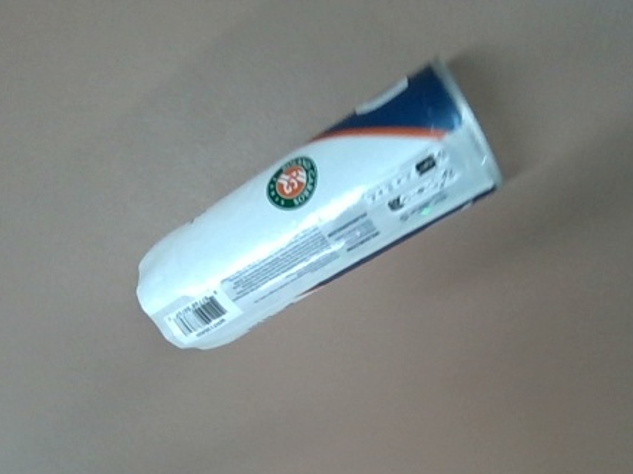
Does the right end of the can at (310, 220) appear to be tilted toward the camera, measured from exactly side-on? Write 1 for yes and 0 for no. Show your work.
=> Ends: right (473, 115); left (153, 322)
Axis, left to right (right, down, forward): [0.82, -0.51, -0.27]
Result: 1
